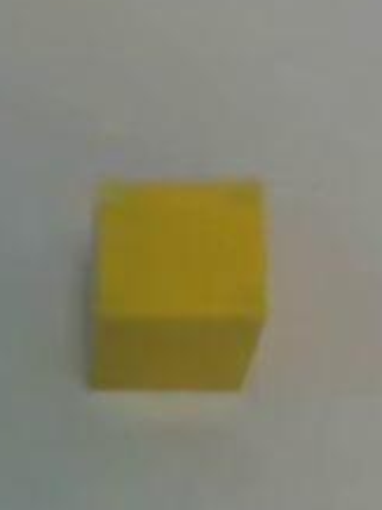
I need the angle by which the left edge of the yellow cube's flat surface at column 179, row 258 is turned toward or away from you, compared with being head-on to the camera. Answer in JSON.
{"direction": "toward", "degrees": 6}
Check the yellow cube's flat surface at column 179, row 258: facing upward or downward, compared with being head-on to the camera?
up
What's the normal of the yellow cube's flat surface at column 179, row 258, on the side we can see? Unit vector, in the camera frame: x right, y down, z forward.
(0.10, -0.51, -0.86)
